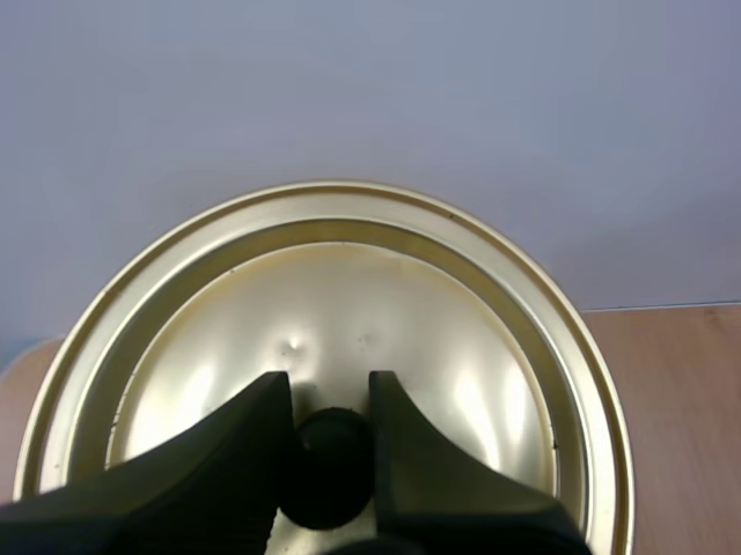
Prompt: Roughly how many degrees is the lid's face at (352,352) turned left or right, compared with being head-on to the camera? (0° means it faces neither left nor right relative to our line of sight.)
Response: 4° left

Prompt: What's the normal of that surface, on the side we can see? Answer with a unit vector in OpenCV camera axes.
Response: [-0.03, -0.28, -0.96]

